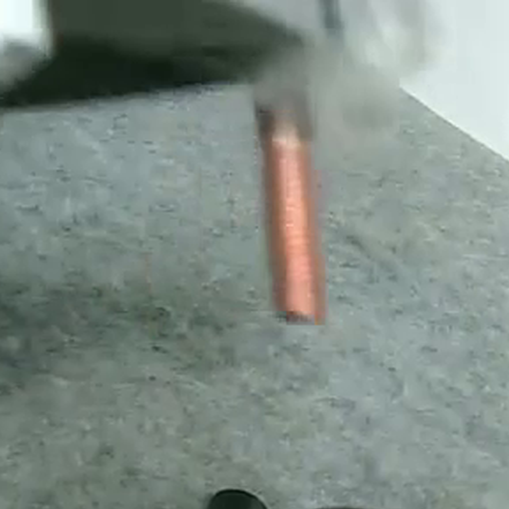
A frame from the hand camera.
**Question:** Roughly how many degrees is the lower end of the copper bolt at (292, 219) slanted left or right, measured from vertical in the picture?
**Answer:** 5° right

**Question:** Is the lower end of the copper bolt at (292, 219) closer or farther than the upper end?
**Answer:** closer

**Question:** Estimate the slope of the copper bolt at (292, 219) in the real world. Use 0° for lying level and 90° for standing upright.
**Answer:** 40°

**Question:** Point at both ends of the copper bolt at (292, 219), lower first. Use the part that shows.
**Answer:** (301, 324) and (282, 107)

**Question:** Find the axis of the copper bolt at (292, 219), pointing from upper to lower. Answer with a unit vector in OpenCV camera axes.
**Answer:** [0.06, 0.96, -0.28]

